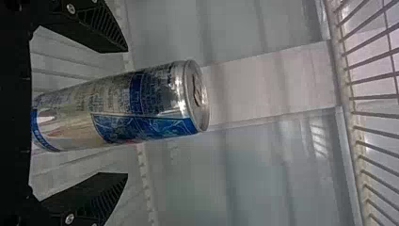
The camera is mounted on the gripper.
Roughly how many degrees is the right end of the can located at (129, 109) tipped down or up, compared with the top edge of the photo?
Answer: 11 degrees up
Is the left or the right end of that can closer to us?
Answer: Right
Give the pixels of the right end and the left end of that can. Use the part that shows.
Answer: (206, 94) and (30, 128)
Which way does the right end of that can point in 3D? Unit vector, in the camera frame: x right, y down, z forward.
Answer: [0.95, -0.16, -0.25]
